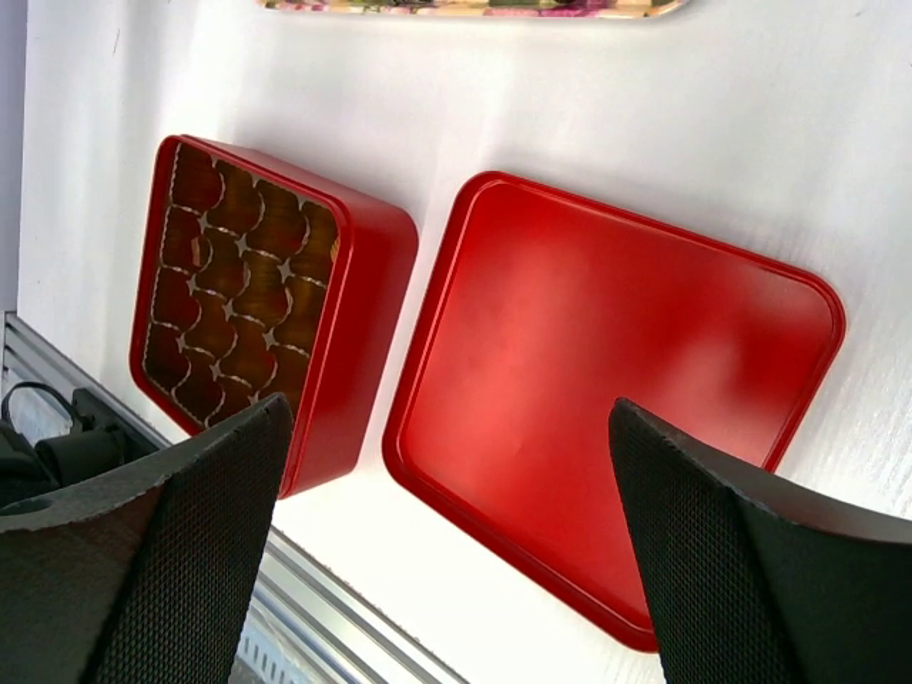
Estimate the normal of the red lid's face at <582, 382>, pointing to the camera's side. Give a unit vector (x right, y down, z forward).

(-0.57, 0.09, -0.82)

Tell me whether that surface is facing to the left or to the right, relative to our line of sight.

To the left.

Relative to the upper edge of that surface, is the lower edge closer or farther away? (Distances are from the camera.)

Farther away.

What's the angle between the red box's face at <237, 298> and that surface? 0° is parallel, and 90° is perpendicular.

2°.

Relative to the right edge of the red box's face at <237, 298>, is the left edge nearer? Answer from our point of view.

Nope.

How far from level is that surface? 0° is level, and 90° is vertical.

1°.

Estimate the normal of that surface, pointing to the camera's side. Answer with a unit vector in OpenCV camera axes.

(-0.55, 0.07, -0.83)

